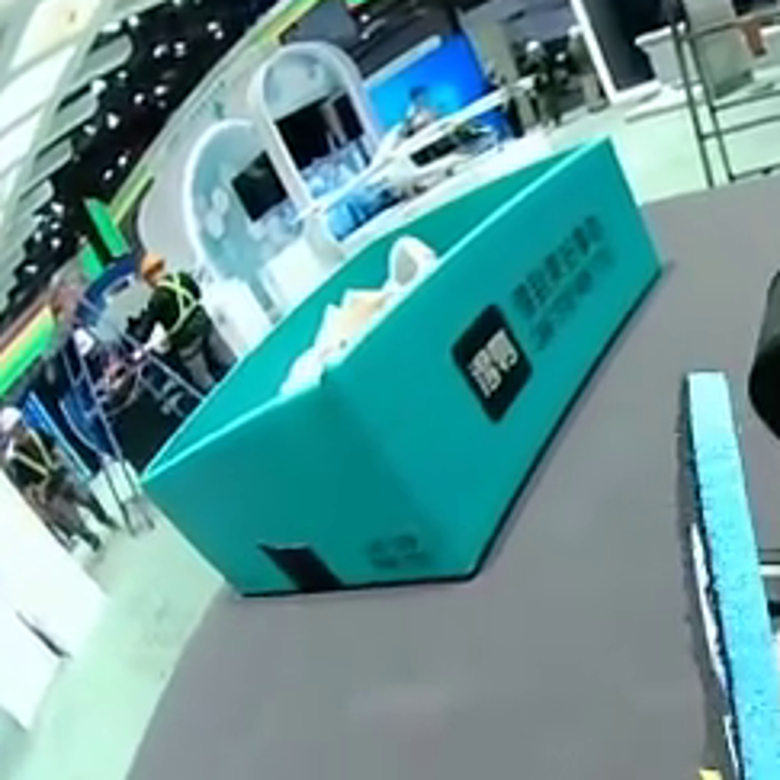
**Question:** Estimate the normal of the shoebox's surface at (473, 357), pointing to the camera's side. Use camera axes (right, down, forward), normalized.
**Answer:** [0.62, -0.20, -0.76]

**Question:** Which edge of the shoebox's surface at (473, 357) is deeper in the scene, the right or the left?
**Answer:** the right edge

